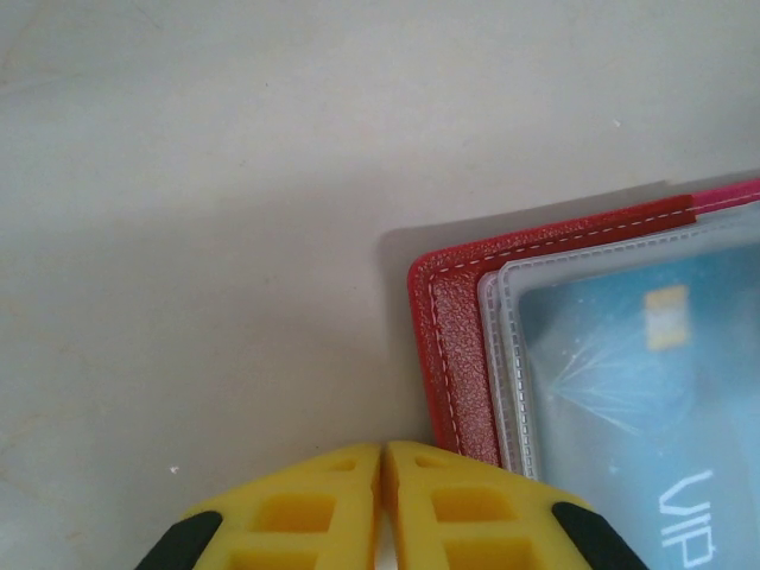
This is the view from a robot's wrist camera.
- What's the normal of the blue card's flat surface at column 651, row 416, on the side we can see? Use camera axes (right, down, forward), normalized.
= [0.16, 0.14, -0.98]
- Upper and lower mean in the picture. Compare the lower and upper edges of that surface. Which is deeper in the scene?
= lower
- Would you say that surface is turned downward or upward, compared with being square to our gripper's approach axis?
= up
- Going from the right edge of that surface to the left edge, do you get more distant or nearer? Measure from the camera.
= nearer
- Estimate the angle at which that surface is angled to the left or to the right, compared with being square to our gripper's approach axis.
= 10° right
